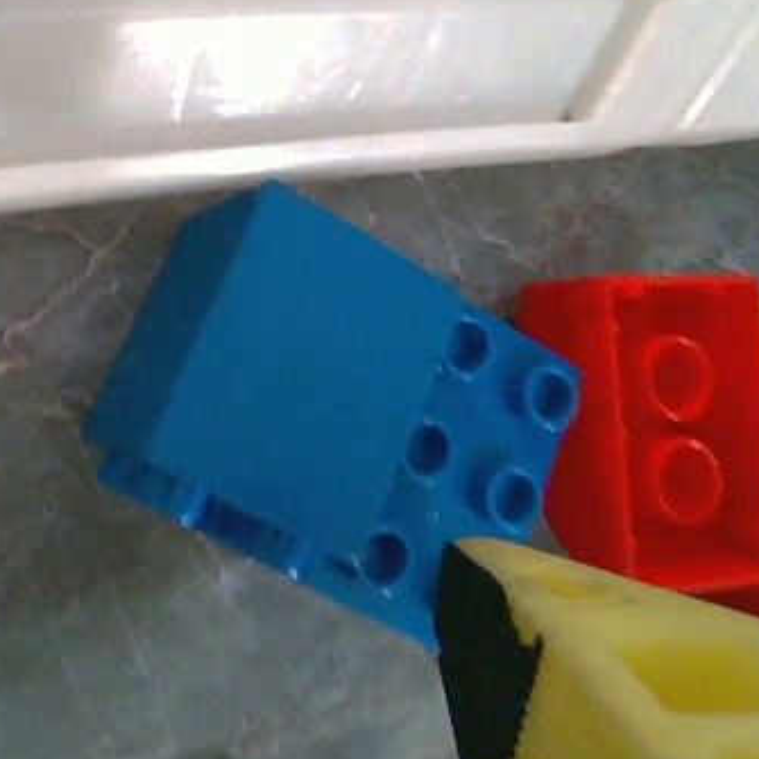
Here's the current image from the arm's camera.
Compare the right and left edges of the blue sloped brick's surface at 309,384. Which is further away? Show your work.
Normal (right, down, forward): (0.54, 0.00, -0.84)
Result: the right edge

